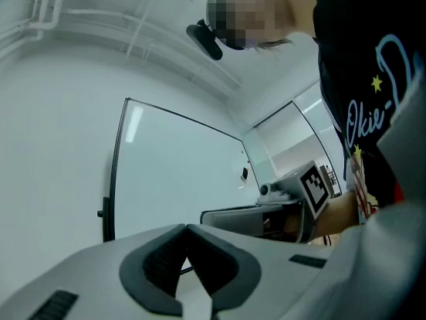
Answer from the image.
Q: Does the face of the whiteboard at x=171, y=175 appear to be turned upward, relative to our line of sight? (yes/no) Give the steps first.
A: Normal (right, down, forward): (0.69, -0.42, -0.59)
Result: Yes.
